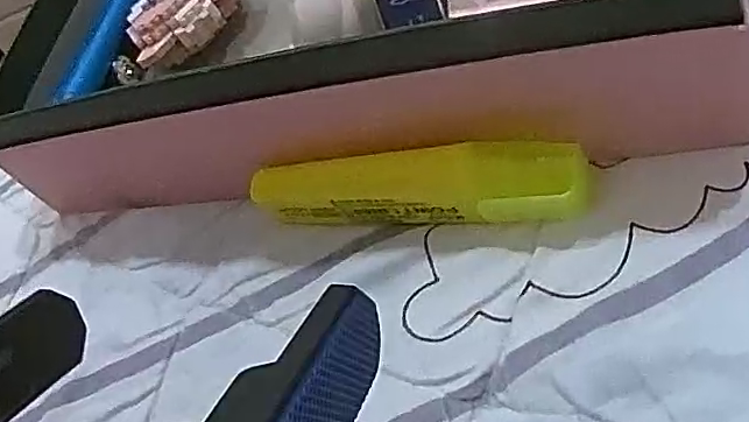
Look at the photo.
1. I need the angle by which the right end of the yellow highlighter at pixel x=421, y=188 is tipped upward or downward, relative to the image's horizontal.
3° up
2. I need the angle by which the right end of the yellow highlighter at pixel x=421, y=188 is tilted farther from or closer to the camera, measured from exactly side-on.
27° closer
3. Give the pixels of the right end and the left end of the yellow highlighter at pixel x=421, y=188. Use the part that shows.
x=594, y=179 and x=248, y=194
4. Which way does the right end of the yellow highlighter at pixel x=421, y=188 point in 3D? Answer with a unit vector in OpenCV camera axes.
x=0.87, y=-0.03, z=-0.49
